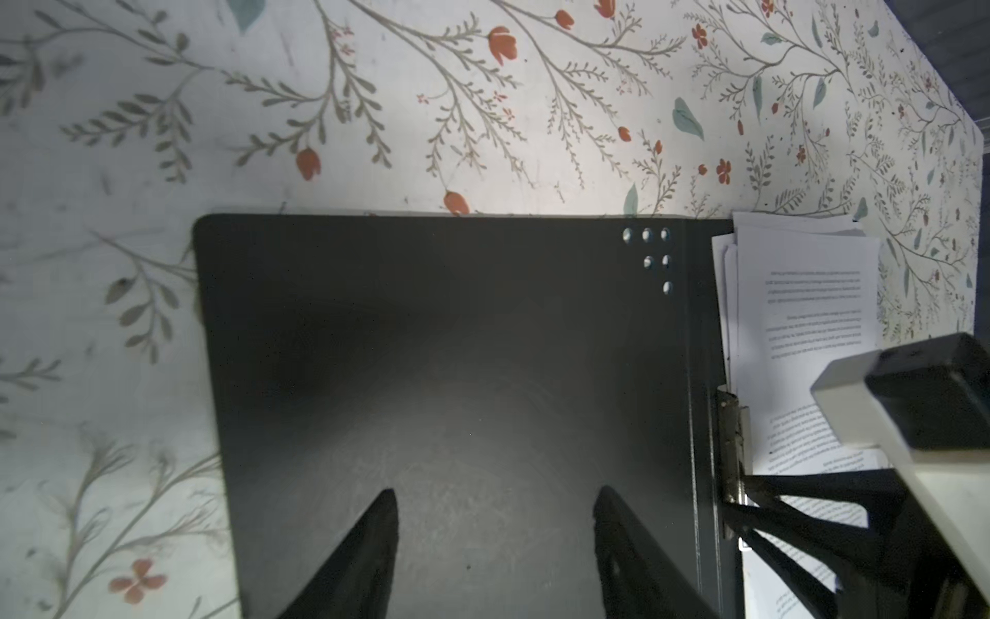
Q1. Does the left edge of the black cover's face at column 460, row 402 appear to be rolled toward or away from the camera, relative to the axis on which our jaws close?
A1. Toward

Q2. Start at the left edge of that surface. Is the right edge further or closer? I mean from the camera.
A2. Further

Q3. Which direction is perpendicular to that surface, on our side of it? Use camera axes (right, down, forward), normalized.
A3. x=0.44, y=0.01, z=-0.90

